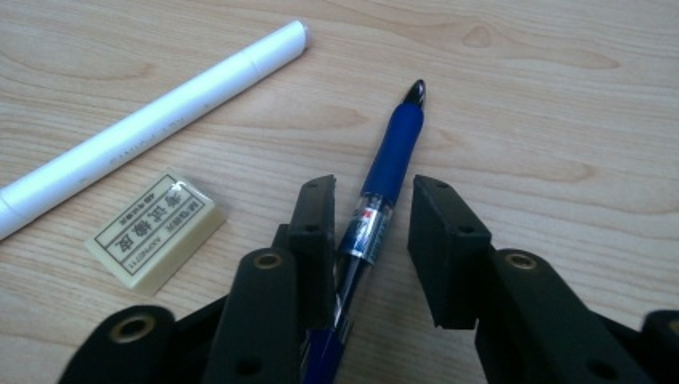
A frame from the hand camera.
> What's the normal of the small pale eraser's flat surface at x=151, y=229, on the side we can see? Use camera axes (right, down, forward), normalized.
[0.04, -0.42, -0.91]
